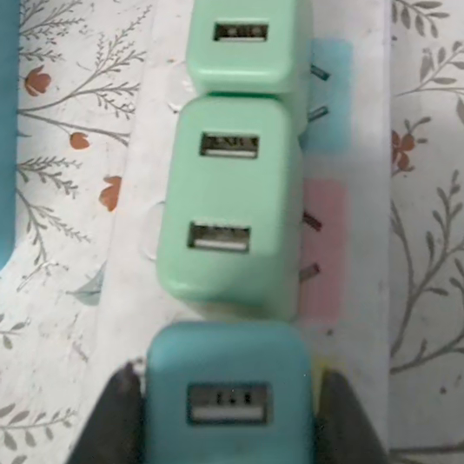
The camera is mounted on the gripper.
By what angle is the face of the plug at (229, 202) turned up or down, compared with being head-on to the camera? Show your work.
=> Normal (right, down, forward): (-0.17, -0.20, -0.97)
Result: Up by 14°.
